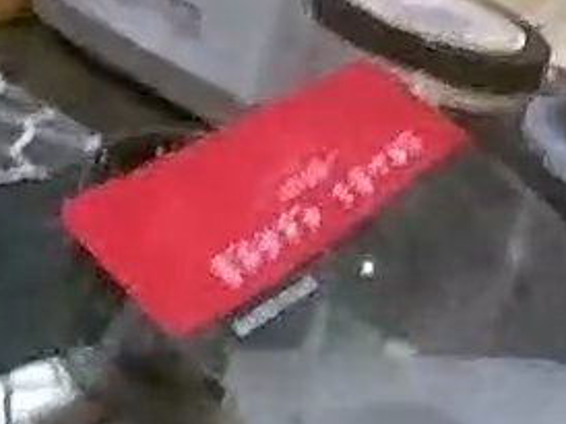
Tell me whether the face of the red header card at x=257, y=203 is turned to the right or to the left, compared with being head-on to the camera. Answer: To the right
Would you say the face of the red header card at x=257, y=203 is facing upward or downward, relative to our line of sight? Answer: Upward
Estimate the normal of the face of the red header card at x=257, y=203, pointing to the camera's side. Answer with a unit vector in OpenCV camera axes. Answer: (0.46, -0.64, -0.62)
